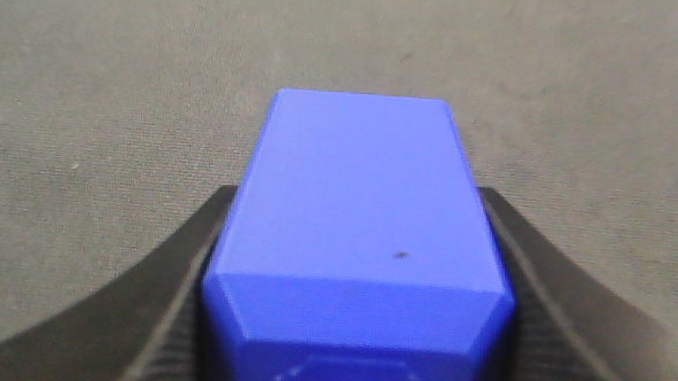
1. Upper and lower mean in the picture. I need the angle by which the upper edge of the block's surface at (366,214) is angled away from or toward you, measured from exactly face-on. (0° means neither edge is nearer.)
away by 53°
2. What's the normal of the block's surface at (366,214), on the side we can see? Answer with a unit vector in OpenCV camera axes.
x=0.06, y=-0.82, z=-0.58
